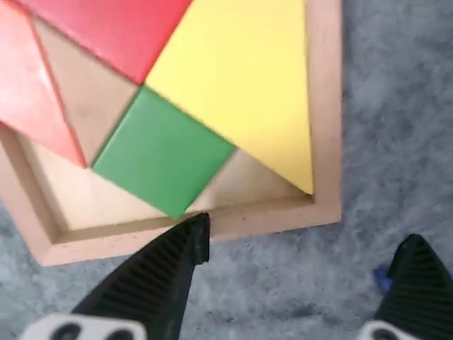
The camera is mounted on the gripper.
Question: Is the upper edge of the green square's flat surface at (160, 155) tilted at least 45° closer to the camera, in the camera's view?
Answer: no

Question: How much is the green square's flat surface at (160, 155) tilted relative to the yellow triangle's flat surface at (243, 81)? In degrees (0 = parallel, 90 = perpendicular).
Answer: 2°

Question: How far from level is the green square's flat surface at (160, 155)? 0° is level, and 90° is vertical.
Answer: 1°

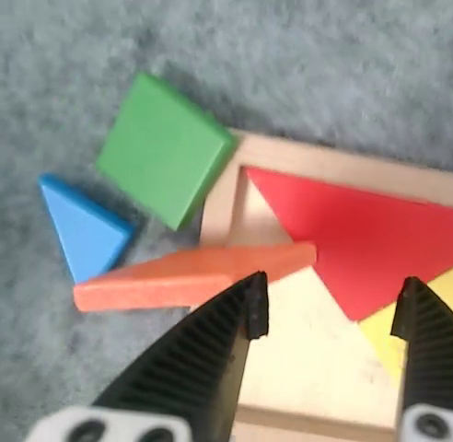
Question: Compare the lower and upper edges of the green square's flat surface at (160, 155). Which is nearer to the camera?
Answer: the upper edge

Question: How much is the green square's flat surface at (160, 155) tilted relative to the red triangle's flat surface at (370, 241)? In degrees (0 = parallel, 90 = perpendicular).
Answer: 5°

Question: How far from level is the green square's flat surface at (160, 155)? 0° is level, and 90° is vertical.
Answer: 5°

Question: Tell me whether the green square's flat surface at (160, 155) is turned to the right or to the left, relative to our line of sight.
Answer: to the left

